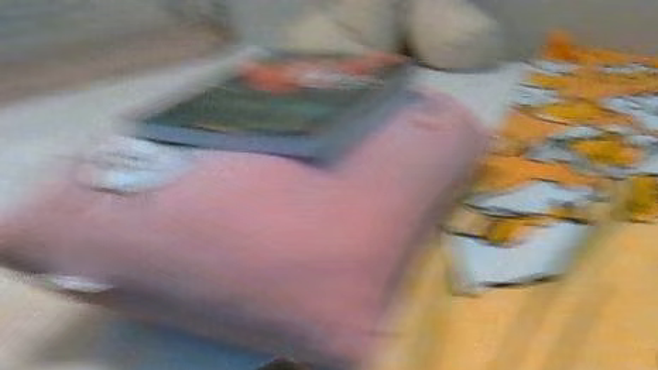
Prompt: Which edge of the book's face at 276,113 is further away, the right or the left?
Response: left

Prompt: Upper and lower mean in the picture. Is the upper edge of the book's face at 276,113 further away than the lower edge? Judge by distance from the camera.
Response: yes

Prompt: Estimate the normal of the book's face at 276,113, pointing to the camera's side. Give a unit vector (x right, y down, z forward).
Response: (-0.12, -0.89, -0.44)

